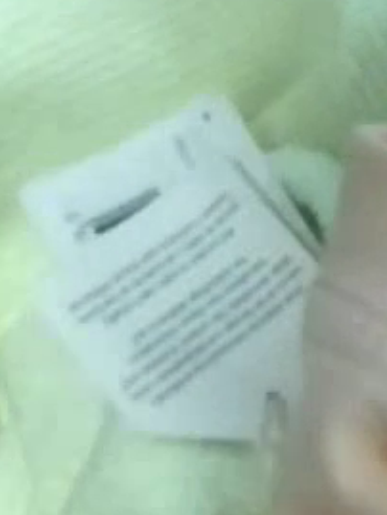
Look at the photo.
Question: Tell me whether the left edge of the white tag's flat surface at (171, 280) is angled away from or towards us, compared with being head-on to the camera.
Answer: away

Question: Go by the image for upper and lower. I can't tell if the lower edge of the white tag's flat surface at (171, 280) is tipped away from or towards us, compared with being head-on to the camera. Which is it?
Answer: towards

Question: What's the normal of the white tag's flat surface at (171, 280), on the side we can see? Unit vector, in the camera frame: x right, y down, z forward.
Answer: x=-0.31, y=-0.42, z=-0.85

